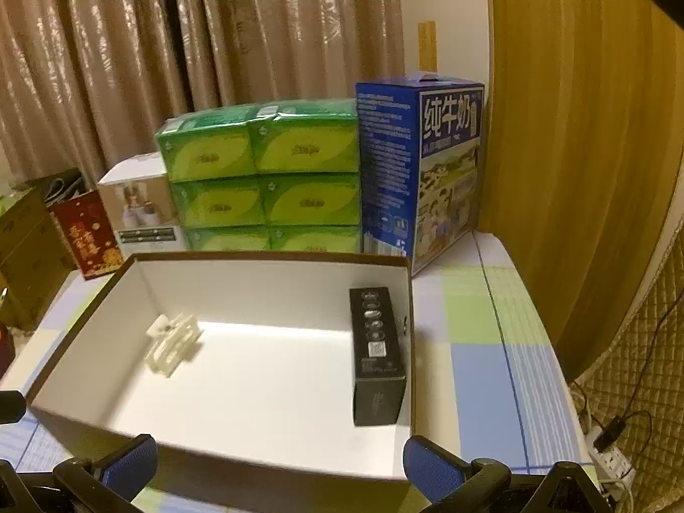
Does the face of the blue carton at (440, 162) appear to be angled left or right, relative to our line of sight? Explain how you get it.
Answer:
Normal (right, down, forward): x=0.75, y=0.34, z=-0.57
Result: Right.
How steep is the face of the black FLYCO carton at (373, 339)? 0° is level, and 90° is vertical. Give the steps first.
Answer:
Normal (right, down, forward): x=-0.05, y=-0.83, z=-0.55
Up: x=-0.01, y=-0.83, z=-0.55
Result: 2 degrees.
